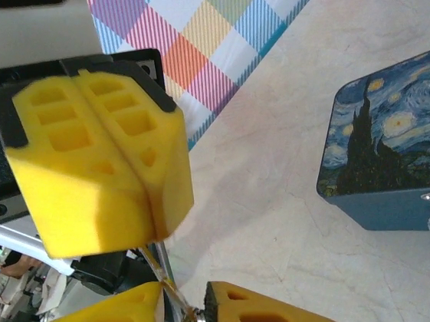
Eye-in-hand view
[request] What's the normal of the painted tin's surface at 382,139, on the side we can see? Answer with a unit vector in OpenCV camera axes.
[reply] [-0.72, -0.51, -0.47]
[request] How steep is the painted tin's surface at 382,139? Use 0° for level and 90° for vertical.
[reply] 1°
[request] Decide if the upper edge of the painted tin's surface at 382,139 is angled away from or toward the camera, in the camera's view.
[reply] Away
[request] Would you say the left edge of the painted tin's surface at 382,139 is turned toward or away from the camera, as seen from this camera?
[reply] Away
